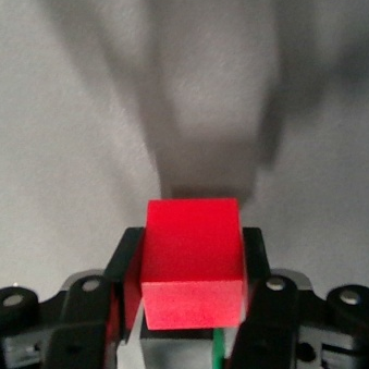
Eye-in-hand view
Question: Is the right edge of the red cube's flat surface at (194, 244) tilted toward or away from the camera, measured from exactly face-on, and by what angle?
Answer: toward the camera by 1°

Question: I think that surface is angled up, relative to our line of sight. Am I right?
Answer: yes

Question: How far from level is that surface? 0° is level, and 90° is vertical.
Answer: 80°

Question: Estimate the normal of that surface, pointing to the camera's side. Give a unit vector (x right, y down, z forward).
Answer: [-0.04, -0.60, -0.80]

